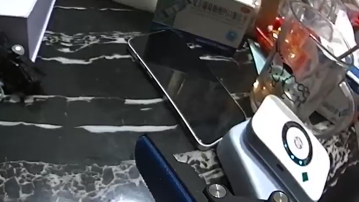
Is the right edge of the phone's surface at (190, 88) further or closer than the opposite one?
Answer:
further
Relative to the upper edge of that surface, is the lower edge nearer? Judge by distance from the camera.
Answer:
yes
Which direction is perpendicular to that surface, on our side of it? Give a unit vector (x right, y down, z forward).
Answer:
(0.35, -0.61, -0.71)
